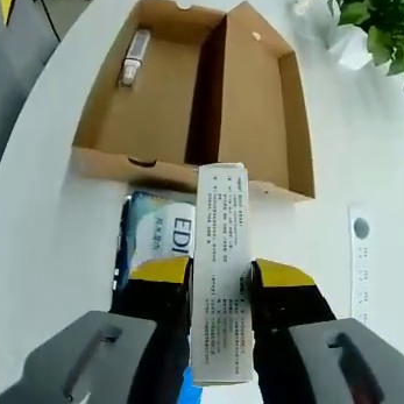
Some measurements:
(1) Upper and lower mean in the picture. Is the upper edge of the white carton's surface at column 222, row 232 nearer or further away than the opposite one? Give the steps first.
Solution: Normal (right, down, forward): [0.01, -0.40, -0.92]
Result: further away
